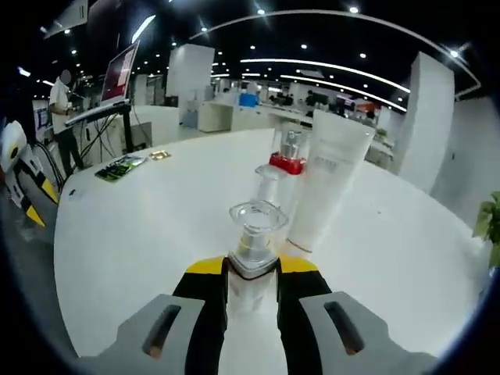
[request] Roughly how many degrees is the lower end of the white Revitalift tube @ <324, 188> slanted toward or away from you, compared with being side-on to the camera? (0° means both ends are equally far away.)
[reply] Away by 28 deg.
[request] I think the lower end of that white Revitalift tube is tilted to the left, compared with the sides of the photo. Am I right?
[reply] Yep.
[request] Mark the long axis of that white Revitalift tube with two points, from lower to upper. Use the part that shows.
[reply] <292, 255> and <347, 118>
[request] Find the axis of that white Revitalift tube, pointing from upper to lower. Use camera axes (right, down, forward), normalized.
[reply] [-0.15, 0.85, 0.50]
